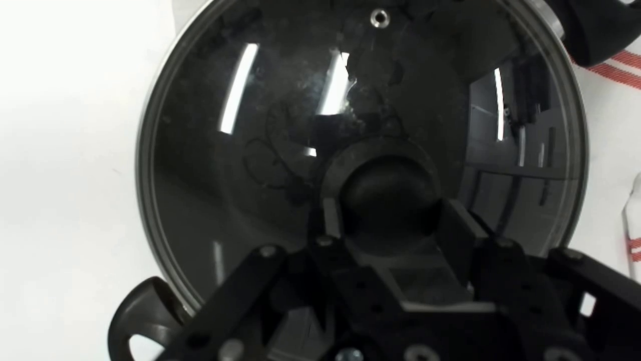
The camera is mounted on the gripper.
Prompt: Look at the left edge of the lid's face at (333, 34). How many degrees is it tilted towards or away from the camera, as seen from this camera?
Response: 4 deg towards

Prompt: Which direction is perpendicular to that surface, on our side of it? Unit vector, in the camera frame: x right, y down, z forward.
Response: [0.04, 0.21, -0.98]

